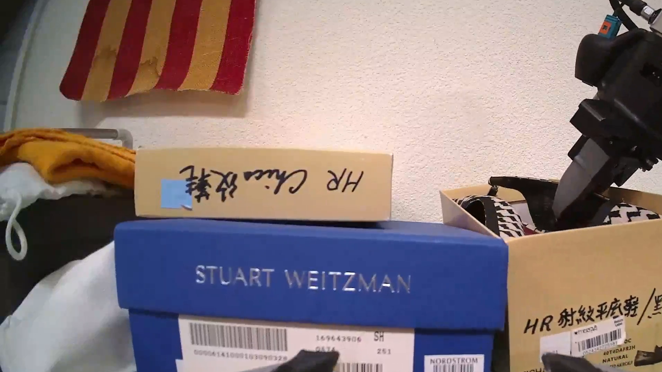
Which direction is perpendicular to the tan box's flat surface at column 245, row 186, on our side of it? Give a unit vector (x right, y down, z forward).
x=-0.13, y=-0.01, z=-0.99
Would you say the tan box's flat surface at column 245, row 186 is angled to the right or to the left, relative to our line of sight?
left
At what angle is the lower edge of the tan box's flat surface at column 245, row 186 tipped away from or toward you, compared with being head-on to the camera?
0 degrees
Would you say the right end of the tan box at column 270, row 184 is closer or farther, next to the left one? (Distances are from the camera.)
closer
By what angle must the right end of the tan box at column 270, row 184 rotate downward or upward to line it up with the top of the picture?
turn it up by 1 degree
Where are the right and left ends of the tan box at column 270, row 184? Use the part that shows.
column 391, row 189 and column 133, row 185
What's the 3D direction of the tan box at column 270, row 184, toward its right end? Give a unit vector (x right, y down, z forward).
x=0.99, y=0.02, z=-0.13
